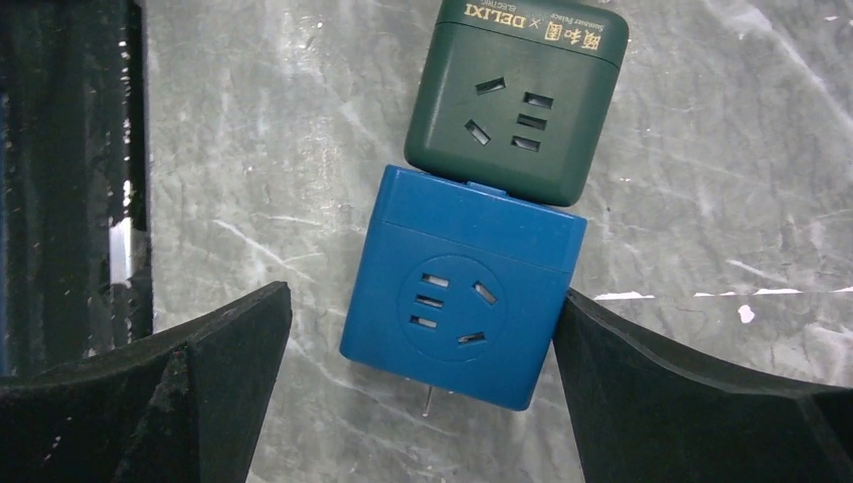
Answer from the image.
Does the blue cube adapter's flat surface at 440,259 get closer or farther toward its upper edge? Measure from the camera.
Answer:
closer
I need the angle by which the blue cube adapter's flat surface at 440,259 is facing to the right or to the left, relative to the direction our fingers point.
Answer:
4° left
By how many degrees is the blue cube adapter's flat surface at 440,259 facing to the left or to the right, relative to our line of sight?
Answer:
3° left
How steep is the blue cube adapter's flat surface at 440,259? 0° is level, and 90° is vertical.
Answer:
6°
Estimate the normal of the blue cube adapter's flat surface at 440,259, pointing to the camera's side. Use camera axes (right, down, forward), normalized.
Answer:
(-0.07, 0.10, -0.99)
